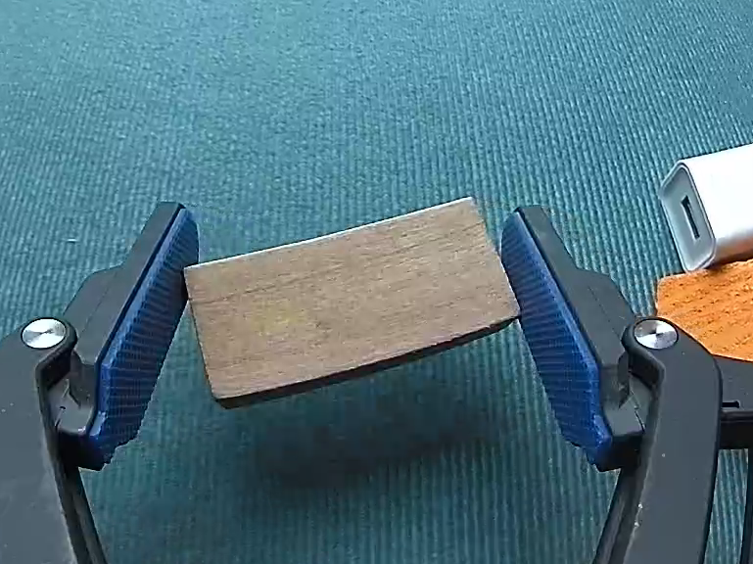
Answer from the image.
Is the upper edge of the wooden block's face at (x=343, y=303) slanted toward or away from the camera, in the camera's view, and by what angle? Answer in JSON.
{"direction": "away", "degrees": 15}
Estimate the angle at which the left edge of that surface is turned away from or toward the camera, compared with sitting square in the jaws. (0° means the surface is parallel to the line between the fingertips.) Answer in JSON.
{"direction": "away", "degrees": 3}
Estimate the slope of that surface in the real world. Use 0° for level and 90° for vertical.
3°.
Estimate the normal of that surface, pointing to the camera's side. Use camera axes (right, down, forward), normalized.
[0.02, -0.30, -0.96]
